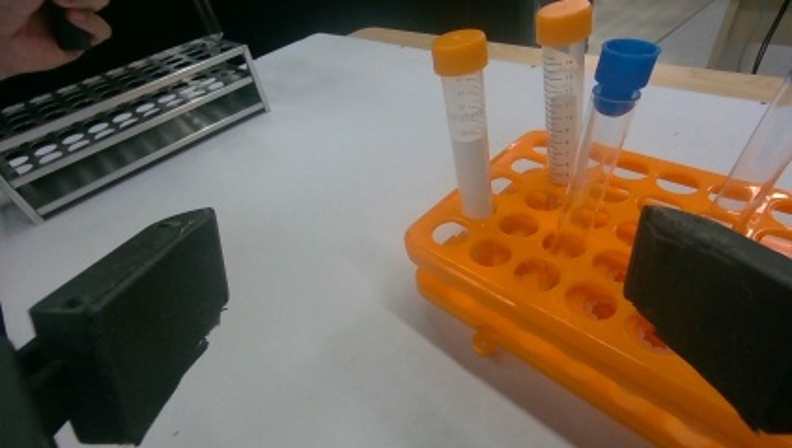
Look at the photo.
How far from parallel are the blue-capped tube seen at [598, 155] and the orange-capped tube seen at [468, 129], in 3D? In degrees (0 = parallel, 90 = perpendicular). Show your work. Ends: lower [567, 256]; upper [634, 39]
Axis, upper to lower (right, down, forward): (0.11, 0.68, 0.73)
Other ends: upper [456, 31]; lower [478, 219]
Other axis, lower to upper: (-0.21, -0.74, -0.63)
Result: 9°
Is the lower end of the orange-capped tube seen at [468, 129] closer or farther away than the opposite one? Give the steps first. Ends: lower [478, 219]; upper [456, 31]
Axis, upper to lower (right, down, forward): (0.21, 0.74, 0.63)
Result: farther away
